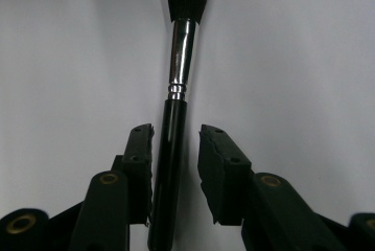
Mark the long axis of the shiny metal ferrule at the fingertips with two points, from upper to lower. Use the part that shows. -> (185, 19) and (176, 99)
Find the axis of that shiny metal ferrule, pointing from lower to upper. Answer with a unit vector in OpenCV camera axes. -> (0.10, -0.98, 0.16)
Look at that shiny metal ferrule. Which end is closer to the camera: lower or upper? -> the lower end
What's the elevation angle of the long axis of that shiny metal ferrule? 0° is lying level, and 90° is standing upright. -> 4 degrees
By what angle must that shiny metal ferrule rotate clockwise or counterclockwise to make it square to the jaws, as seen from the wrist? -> turn it counterclockwise by 7 degrees
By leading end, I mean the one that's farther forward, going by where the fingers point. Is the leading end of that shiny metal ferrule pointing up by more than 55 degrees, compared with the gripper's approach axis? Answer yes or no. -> yes
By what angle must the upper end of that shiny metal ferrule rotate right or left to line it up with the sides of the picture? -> turn it left by 6 degrees
